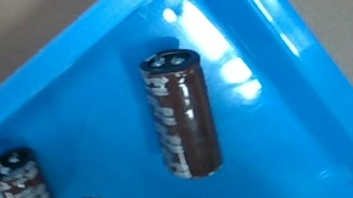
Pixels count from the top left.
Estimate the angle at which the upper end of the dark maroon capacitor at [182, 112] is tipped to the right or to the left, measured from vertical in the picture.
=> left by 12 degrees
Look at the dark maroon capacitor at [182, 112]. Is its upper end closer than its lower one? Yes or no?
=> yes
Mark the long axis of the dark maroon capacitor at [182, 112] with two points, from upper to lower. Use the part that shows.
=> [169, 50] and [196, 177]
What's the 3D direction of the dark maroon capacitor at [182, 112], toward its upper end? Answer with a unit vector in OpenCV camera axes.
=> x=-0.17, y=-0.89, z=-0.43
